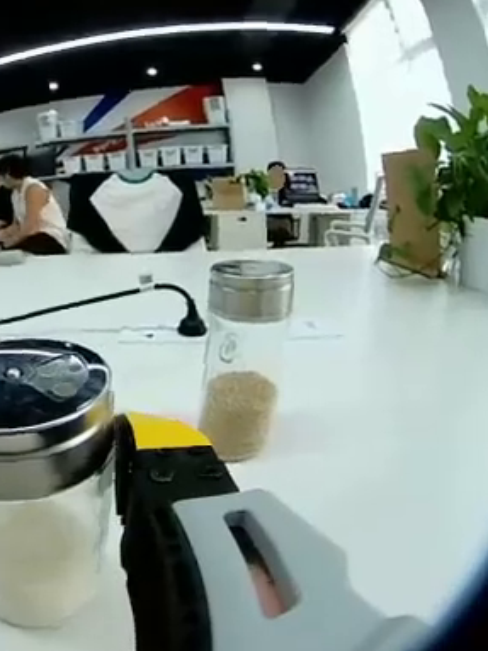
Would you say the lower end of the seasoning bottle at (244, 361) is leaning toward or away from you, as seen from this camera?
Away

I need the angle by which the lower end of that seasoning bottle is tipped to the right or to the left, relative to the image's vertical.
Left by 7 degrees

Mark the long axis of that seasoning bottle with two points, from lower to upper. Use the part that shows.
(226, 461) and (250, 260)

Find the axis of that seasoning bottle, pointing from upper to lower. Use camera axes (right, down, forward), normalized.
(-0.04, 0.95, 0.32)

